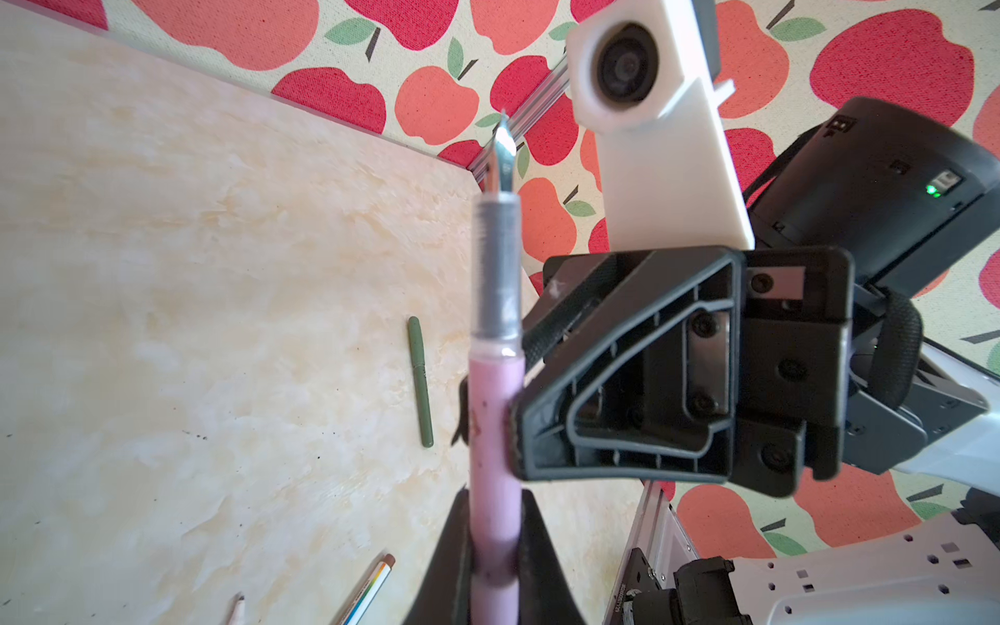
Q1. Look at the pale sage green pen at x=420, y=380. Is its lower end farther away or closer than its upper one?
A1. closer

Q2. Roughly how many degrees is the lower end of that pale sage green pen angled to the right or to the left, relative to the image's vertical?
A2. 6 degrees right

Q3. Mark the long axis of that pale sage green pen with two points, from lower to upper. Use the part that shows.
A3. x=427, y=447 and x=413, y=316

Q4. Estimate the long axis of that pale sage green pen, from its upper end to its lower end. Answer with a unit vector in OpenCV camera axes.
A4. x=0.22, y=0.85, z=-0.48

